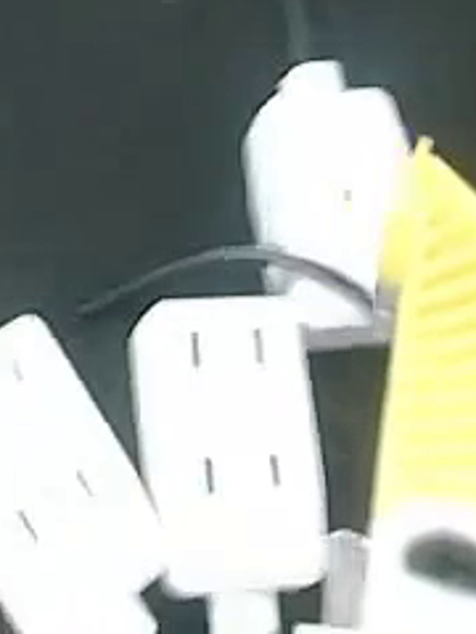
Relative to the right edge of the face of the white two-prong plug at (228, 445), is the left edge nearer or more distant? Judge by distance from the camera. nearer
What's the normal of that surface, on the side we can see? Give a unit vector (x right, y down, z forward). x=0.22, y=-0.21, z=-0.95
